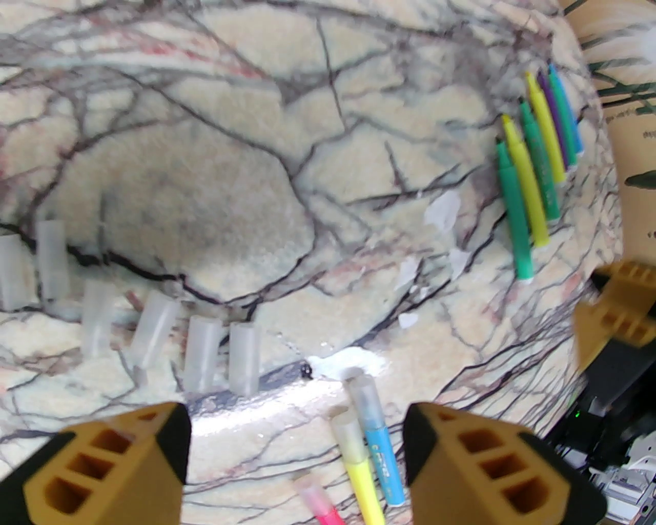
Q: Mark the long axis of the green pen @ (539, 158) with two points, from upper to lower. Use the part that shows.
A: (520, 97) and (553, 220)
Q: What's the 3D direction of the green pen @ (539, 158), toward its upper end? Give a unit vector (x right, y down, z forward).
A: x=-0.31, y=-0.93, z=-0.20
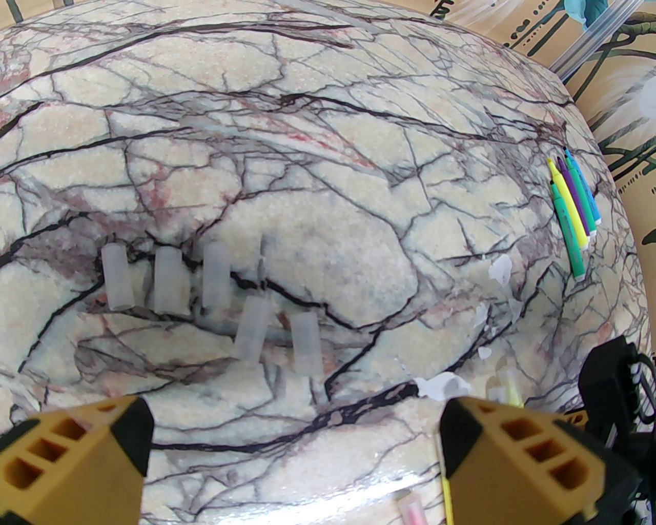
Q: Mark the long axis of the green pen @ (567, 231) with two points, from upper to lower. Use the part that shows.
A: (551, 182) and (580, 281)
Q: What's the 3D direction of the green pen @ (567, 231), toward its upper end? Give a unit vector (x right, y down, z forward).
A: x=-0.15, y=-0.96, z=0.25
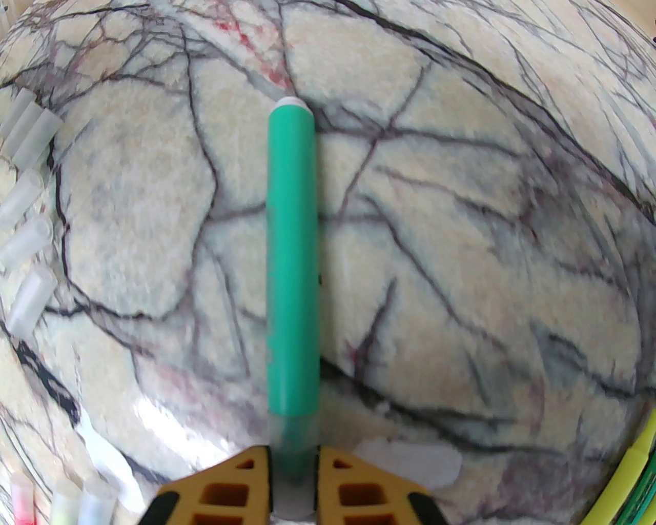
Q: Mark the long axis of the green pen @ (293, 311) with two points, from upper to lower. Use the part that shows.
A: (290, 97) and (296, 520)
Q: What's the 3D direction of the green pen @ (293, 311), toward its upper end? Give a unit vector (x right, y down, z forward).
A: x=-0.03, y=-0.98, z=0.18
